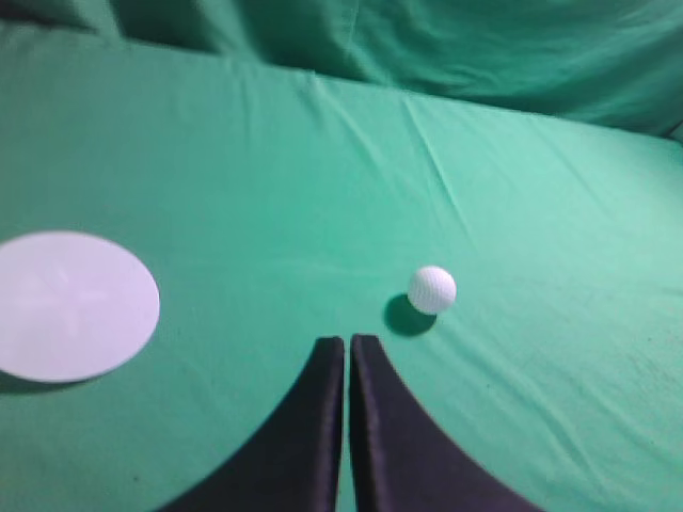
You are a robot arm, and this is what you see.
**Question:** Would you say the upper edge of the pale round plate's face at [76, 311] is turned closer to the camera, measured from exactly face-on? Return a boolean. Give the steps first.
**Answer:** Normal (right, down, forward): (0.37, -0.64, -0.67)
Result: False

